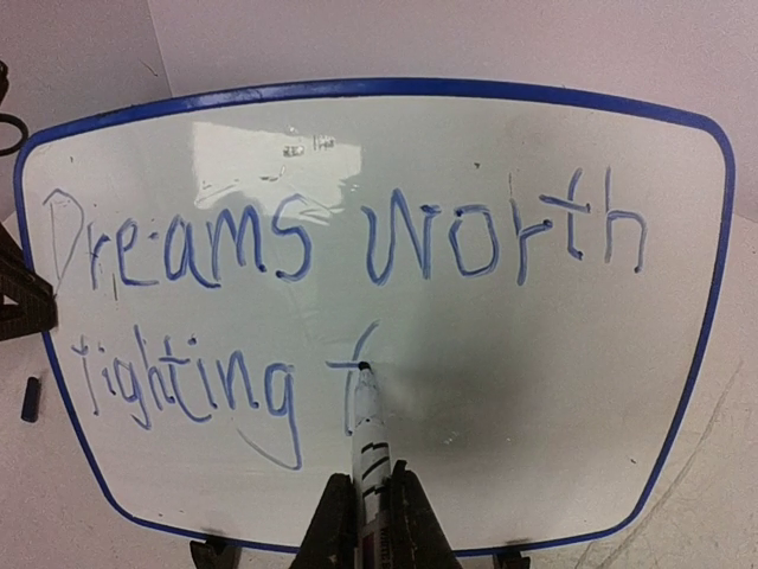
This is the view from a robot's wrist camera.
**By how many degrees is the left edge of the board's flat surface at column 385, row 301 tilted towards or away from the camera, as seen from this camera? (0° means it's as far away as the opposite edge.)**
1 degree away

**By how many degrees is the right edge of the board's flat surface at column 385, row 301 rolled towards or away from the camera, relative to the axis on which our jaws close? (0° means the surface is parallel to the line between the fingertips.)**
3 degrees towards

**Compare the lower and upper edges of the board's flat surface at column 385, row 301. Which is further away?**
lower

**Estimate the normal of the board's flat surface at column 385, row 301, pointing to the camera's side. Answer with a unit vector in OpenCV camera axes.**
[-0.04, 0.30, -0.95]

